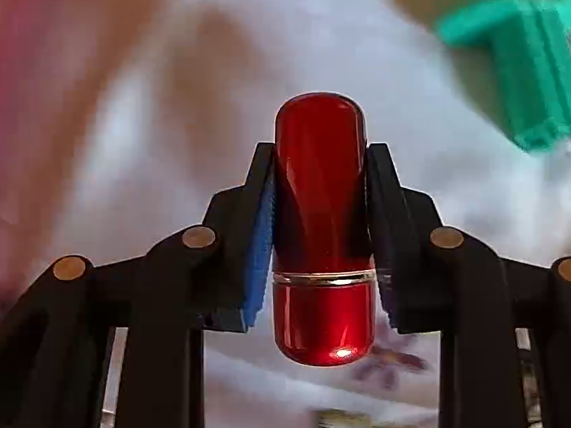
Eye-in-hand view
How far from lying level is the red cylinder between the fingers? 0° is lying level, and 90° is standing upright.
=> 2 deg
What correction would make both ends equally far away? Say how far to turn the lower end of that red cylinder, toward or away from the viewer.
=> turn it away from the viewer by 1 deg
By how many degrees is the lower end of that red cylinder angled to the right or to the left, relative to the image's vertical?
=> to the right by 1 deg
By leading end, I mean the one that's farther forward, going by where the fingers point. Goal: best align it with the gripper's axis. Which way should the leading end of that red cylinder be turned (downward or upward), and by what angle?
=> turn it downward by 49 deg
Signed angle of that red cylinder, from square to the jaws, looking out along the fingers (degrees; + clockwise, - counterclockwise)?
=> -1
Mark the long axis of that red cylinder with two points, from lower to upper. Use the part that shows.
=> x=323, y=365 and x=318, y=93
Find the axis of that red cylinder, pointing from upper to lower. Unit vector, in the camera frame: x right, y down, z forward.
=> [0.00, 1.00, -0.06]
